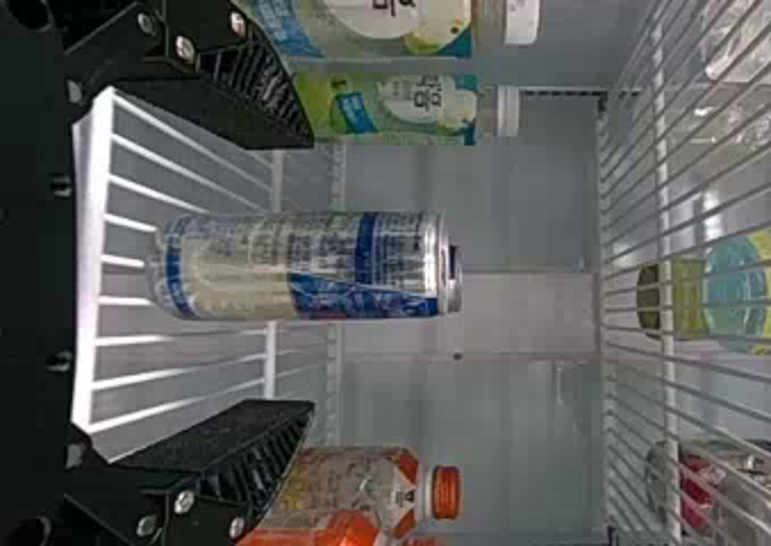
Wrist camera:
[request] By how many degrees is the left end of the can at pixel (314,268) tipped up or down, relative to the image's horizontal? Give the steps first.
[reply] Ends: left (147,278); right (452,260)
Result: 3 deg down
